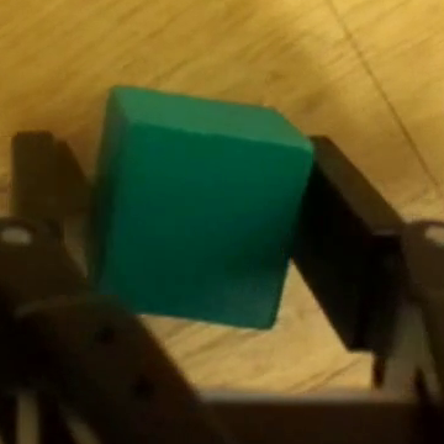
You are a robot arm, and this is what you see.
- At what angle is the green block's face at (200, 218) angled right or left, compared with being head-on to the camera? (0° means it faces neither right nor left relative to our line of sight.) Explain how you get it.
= Normal (right, down, forward): [0.20, 0.36, -0.91]
Result: right by 11°
